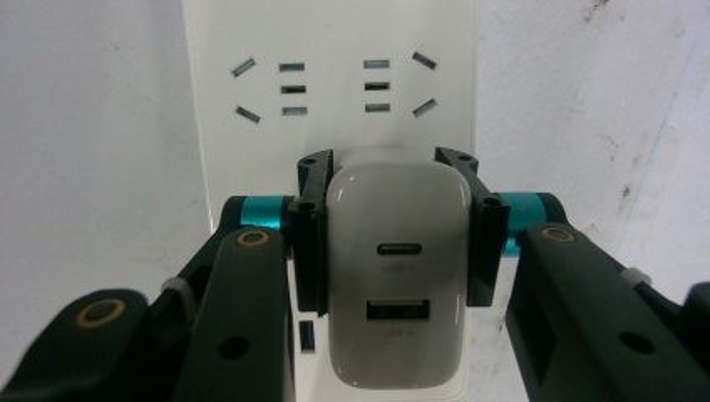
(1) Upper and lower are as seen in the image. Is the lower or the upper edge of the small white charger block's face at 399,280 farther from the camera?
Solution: Lower
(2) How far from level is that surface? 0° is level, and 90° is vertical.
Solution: 1 degree
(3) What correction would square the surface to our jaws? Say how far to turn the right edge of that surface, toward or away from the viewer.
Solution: 0 degrees
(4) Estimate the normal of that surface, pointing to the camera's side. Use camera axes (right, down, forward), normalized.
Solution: x=0.00, y=0.23, z=-0.97
